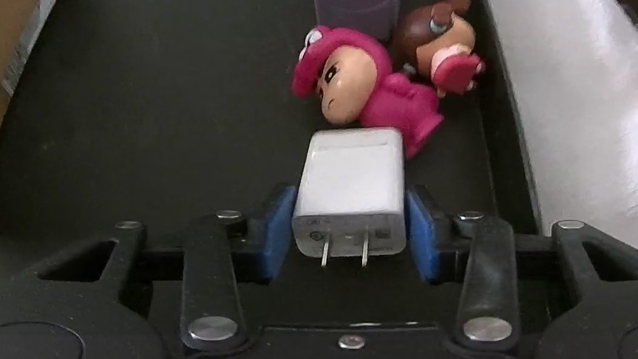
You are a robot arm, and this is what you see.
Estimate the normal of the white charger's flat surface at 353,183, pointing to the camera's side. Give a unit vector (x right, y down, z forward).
[-0.18, -0.68, -0.71]
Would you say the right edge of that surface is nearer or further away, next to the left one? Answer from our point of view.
nearer
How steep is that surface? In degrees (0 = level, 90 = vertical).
20 degrees
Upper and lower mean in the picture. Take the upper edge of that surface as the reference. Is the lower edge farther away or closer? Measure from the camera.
closer
